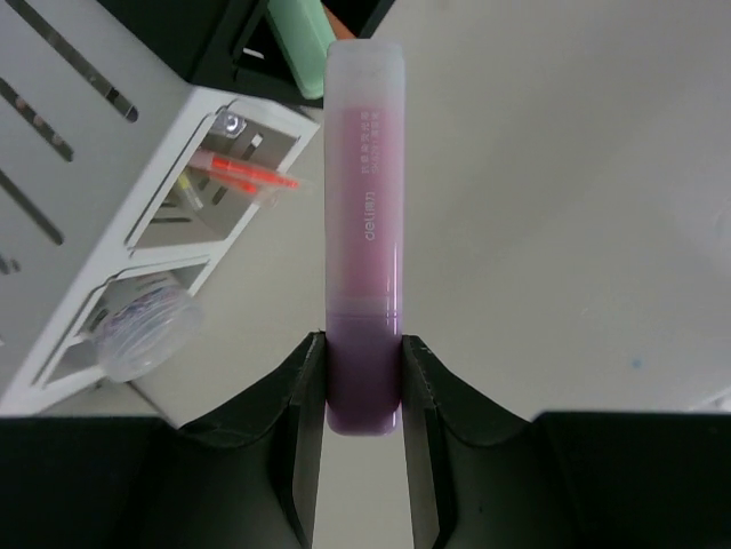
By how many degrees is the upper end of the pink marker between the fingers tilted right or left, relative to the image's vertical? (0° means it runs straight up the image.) Right by 1°.
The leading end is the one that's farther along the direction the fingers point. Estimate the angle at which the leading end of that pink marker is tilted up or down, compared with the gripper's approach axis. Up by 45°.
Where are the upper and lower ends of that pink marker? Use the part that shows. (365, 40) and (360, 434)
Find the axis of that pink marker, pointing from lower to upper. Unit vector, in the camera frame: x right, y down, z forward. [0.01, -1.00, -0.07]
